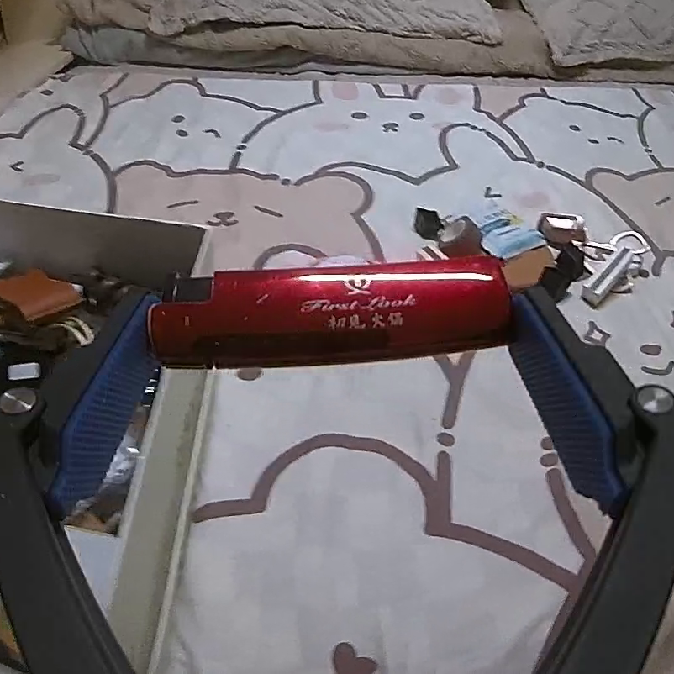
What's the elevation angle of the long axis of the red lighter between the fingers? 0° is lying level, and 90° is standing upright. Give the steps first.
Ends: right (512, 298); left (147, 327)
Axis, left to right (right, down, forward): (0.99, -0.09, 0.08)
Up: (0.01, -0.65, -0.76)
Result: 0°.

